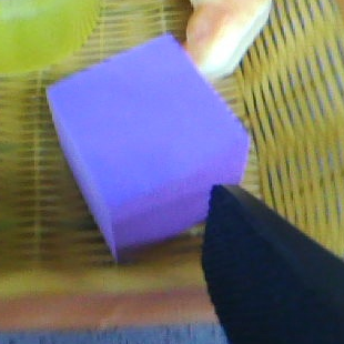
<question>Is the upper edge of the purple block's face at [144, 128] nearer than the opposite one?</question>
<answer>No.</answer>
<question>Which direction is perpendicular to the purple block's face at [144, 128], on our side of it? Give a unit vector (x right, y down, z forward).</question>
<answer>x=0.06, y=-0.44, z=-0.90</answer>
